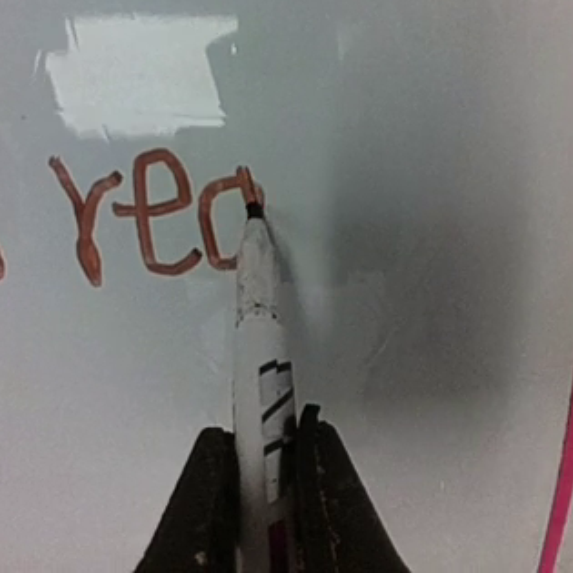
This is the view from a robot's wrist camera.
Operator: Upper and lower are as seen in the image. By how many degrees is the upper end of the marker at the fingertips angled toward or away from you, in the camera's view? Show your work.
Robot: Ends: upper (254, 167); lower (269, 572)
Axis, lower to upper (right, down, forward): x=-0.06, y=-0.57, z=0.82
Result: 54 degrees away
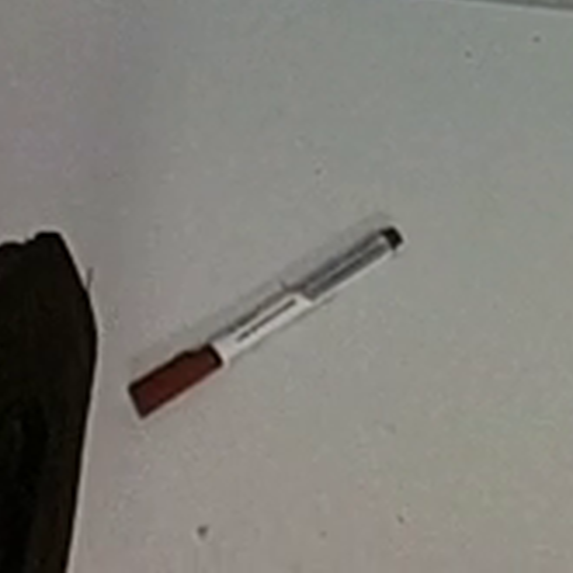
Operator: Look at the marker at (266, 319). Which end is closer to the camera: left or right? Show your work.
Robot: Ends: right (397, 231); left (132, 403)
Axis, left to right (right, down, forward): x=0.77, y=-0.52, z=0.38
Result: left
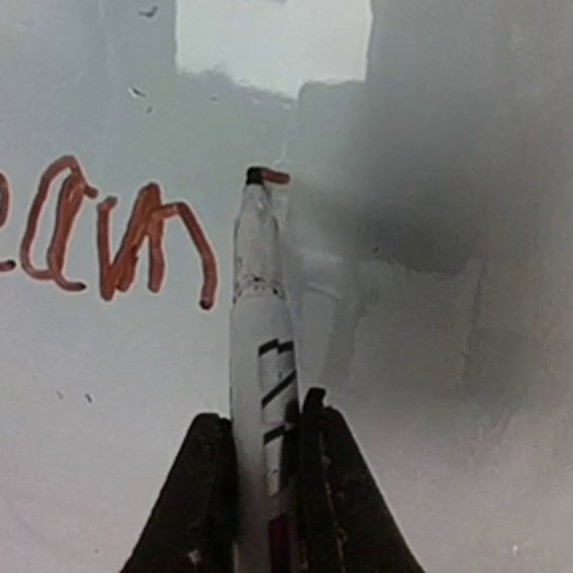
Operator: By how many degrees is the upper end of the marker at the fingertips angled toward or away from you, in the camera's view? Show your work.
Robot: Ends: upper (257, 168); lower (267, 572)
Axis, lower to upper (right, down, forward): x=-0.05, y=-0.70, z=0.71
Result: 42 degrees away
